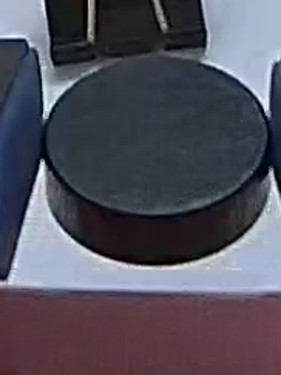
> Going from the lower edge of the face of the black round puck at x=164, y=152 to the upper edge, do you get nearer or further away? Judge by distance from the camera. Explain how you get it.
Normal (right, down, forward): [-0.07, -0.70, -0.71]
Result: Further away.
